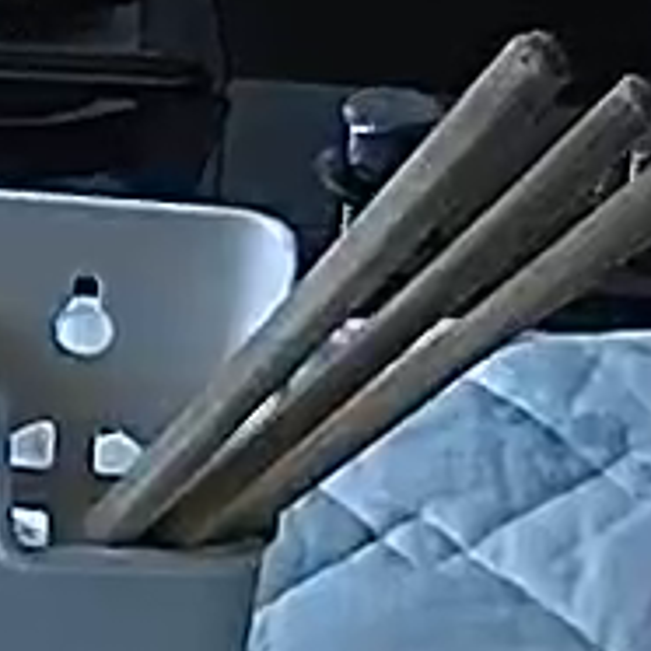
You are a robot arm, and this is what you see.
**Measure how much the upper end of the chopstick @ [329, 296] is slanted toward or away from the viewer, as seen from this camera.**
49 degrees toward

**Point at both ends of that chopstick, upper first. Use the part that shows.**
[556, 42] and [93, 545]

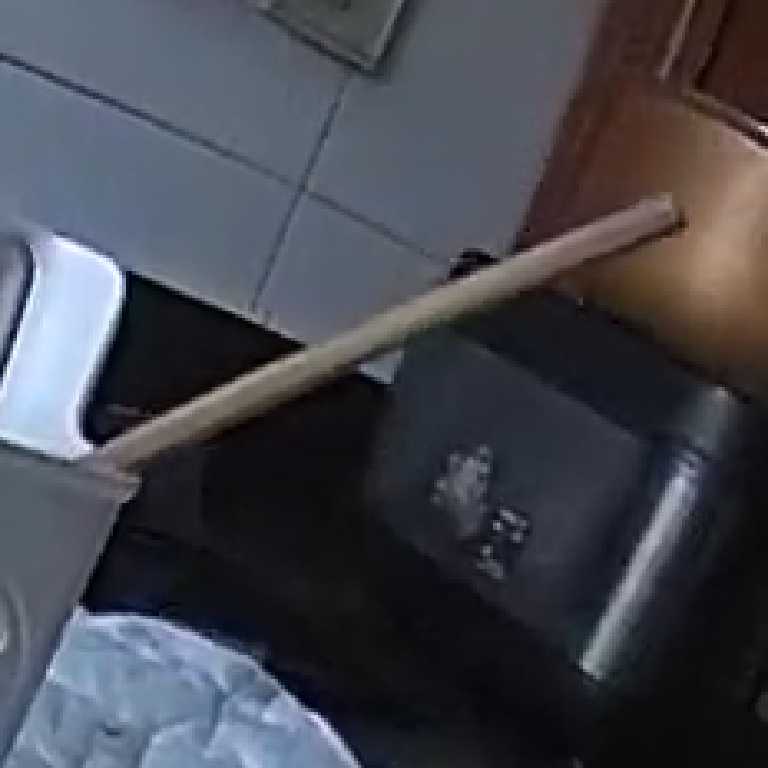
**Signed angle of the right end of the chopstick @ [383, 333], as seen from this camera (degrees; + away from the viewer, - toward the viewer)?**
-1

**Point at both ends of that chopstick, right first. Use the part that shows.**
[680, 207] and [86, 474]

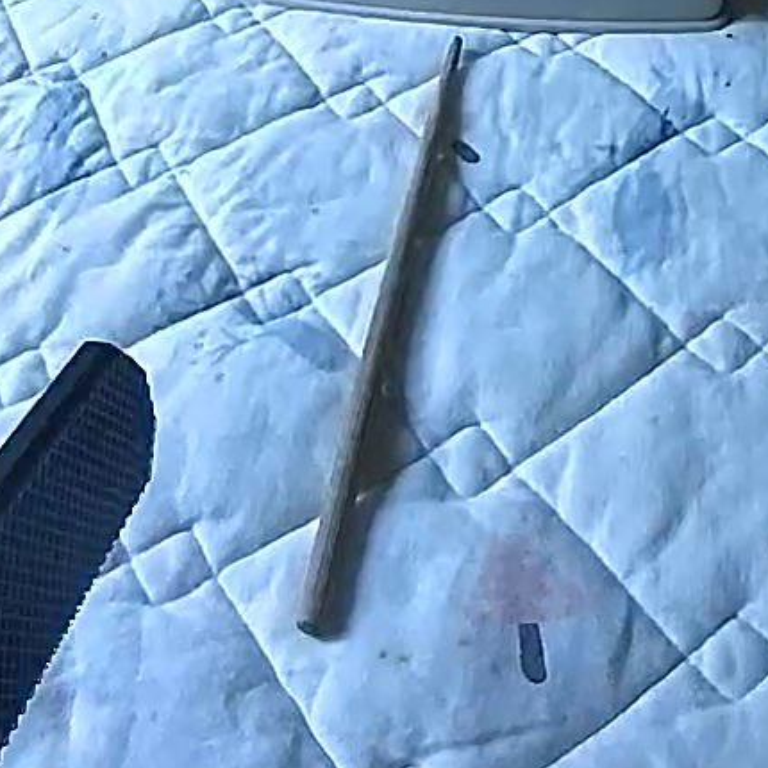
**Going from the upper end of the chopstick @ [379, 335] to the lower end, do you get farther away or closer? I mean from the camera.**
closer

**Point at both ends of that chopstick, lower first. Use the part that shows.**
[304, 632] and [461, 37]

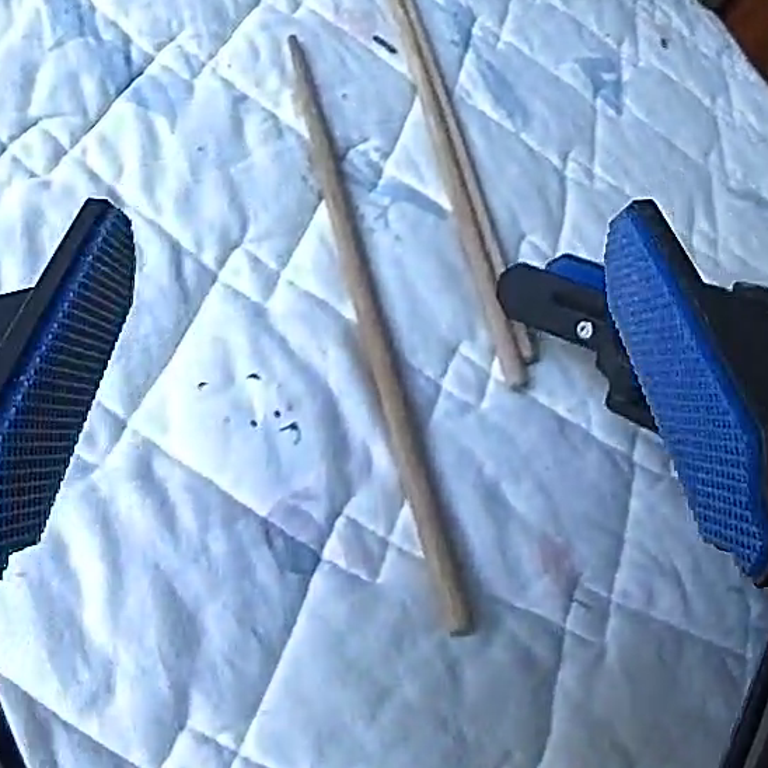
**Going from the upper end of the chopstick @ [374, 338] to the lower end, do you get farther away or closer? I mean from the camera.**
closer

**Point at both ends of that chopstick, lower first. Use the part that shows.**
[465, 633] and [291, 36]

